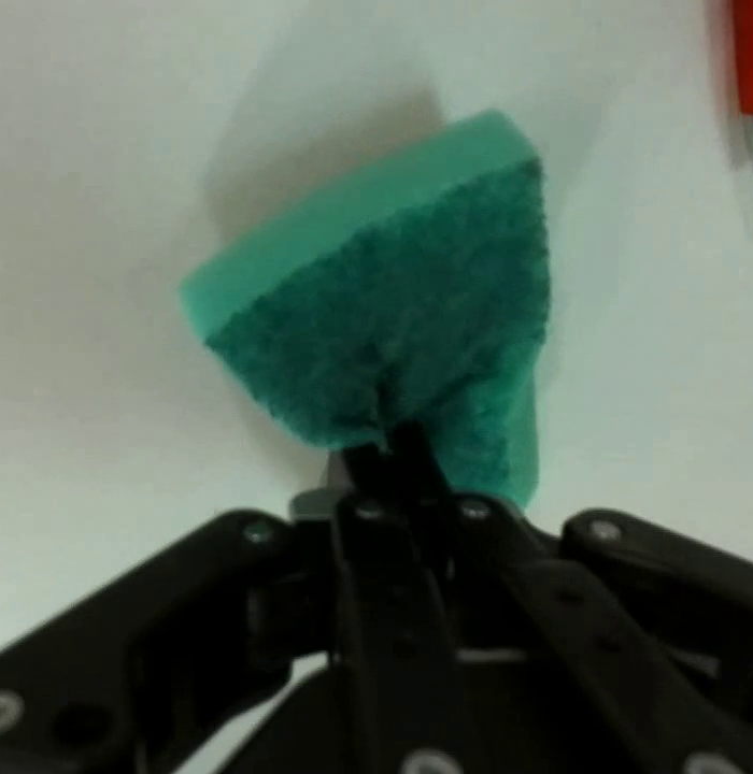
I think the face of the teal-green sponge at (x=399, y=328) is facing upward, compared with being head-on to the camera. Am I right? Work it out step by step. Normal (right, down, forward): [0.32, 0.47, -0.82]
Result: No
